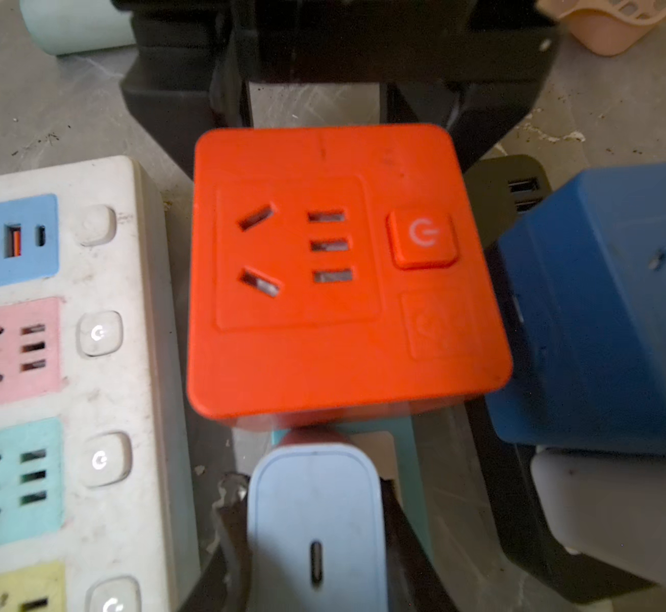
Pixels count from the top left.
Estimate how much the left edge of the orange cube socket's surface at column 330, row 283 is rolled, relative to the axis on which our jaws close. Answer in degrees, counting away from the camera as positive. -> -3
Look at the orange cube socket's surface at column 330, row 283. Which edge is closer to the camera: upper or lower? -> lower
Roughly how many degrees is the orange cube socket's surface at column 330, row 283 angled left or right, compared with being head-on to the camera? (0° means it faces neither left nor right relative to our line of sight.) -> 6 deg right
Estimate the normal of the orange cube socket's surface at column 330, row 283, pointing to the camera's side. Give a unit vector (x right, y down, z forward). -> (0.11, -0.31, -0.94)
